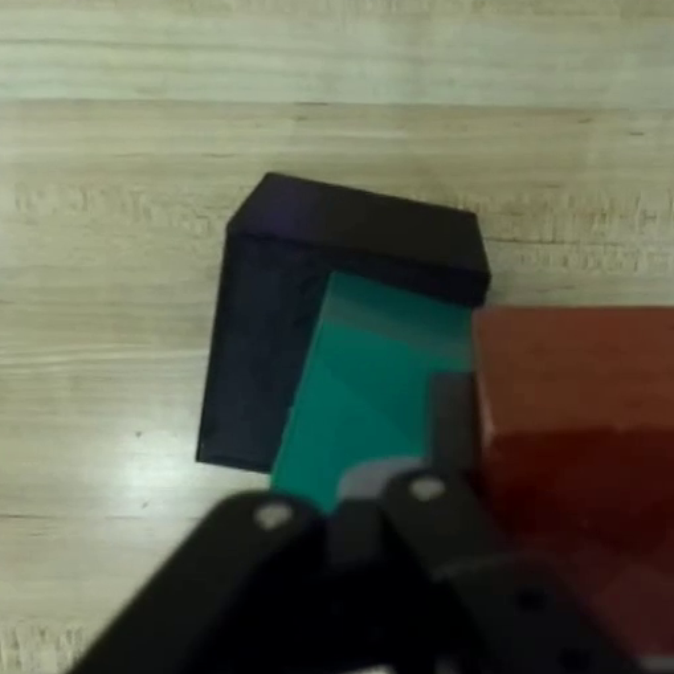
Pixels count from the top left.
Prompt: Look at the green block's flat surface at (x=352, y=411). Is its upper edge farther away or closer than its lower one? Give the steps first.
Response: Normal (right, down, forward): x=-0.12, y=0.27, z=-0.95
Result: closer

